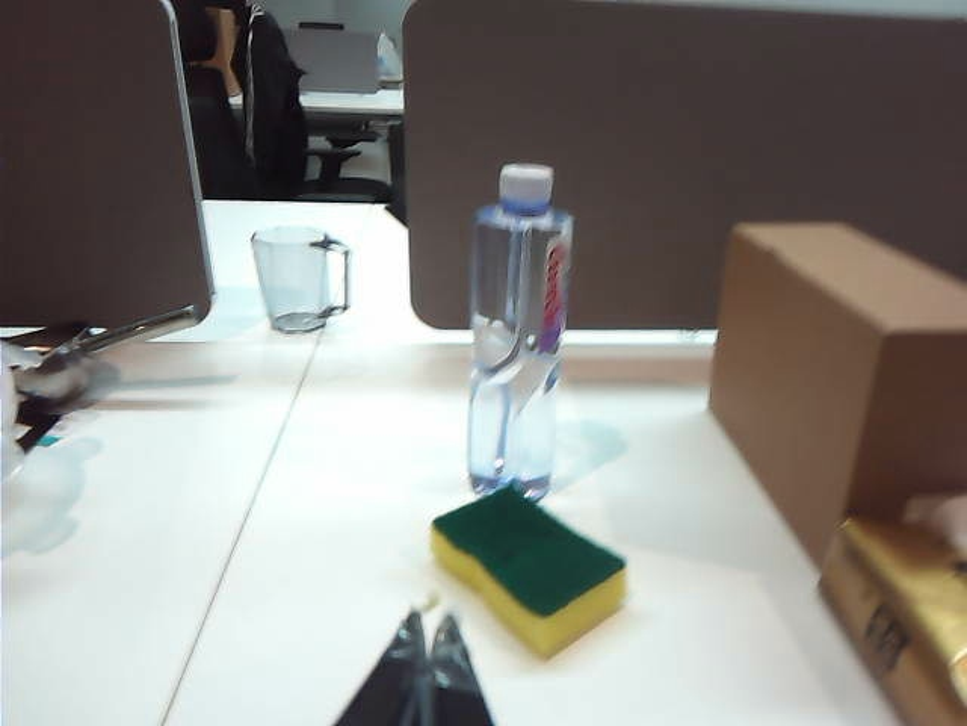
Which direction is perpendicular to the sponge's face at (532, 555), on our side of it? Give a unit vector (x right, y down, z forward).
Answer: [0.02, -0.91, -0.42]
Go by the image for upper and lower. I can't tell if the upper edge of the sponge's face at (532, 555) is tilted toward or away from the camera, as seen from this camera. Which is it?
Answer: Away from the camera.
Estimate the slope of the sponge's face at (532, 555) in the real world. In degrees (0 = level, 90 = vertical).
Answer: 0 deg.
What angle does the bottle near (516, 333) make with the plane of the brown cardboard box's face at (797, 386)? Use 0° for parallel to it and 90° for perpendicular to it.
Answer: 2 deg.
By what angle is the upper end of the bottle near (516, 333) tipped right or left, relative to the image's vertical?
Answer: 3 deg right.
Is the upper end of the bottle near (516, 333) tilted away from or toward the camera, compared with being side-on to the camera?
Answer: Toward the camera.
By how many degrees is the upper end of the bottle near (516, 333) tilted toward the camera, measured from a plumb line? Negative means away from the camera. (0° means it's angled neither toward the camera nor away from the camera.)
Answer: 0
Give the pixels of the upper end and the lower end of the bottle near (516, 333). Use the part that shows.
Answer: (524, 164) and (509, 498)
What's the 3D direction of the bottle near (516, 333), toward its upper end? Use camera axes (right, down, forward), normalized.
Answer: [0.02, -0.91, -0.41]
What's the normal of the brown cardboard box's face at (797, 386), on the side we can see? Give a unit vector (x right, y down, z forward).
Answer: [-1.00, 0.02, 0.00]
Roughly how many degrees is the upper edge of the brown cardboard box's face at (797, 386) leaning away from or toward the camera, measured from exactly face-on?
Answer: 4 deg toward the camera.
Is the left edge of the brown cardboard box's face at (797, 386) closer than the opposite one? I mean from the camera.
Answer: No.
